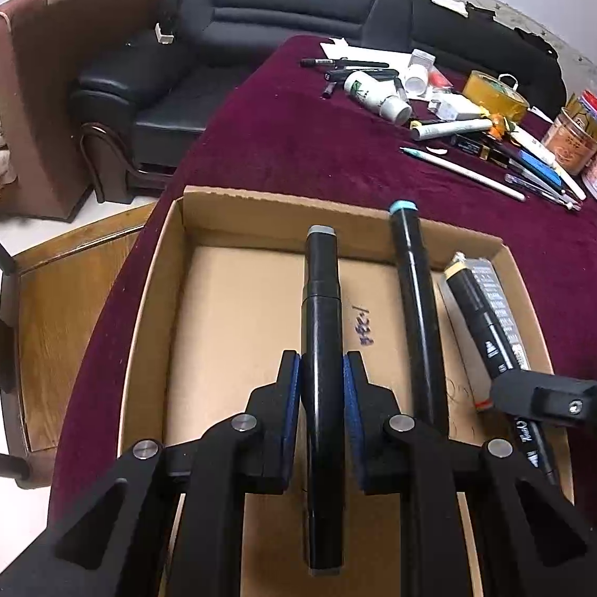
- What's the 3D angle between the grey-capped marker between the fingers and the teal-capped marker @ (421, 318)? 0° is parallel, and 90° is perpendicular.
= 15 degrees.
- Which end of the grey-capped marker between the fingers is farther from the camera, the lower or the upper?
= Upper.
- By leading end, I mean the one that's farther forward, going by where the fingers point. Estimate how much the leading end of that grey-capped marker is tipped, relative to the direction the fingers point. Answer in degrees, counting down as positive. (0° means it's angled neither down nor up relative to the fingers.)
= -41
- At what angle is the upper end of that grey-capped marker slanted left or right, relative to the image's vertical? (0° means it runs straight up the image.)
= Left by 1 degree.
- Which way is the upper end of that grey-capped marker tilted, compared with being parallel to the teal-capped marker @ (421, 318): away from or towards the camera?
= Away.
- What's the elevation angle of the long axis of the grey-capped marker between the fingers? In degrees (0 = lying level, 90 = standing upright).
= 1 degree.
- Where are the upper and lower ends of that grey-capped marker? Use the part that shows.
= (322, 225) and (325, 574)
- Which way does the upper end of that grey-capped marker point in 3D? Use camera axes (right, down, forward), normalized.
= x=0.03, y=-0.87, z=0.49
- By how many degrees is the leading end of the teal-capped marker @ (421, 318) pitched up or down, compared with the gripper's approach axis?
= Up by 56 degrees.
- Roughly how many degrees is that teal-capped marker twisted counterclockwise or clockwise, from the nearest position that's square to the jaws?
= Counterclockwise by 4 degrees.
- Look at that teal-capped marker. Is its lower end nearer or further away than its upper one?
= Nearer.
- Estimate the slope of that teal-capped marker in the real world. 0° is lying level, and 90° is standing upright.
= 13 degrees.
